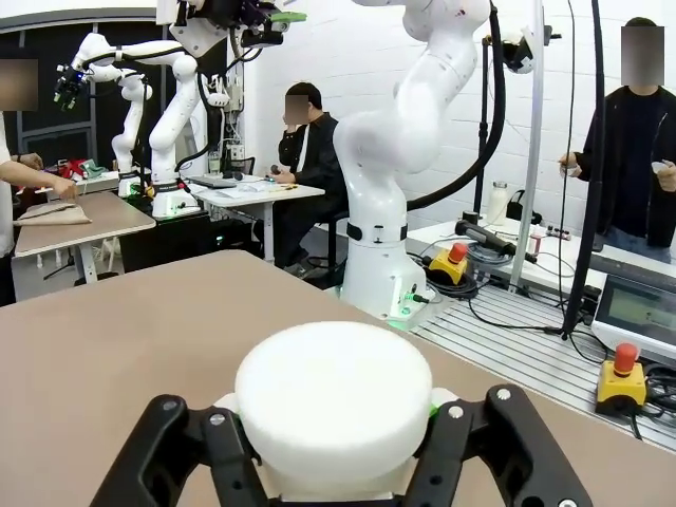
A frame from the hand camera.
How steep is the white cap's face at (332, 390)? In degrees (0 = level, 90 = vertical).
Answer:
7°
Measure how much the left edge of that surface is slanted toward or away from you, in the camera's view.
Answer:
away by 5°
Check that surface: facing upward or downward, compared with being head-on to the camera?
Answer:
up
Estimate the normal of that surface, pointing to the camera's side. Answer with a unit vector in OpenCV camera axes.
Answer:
x=-0.05, y=-0.91, z=-0.41
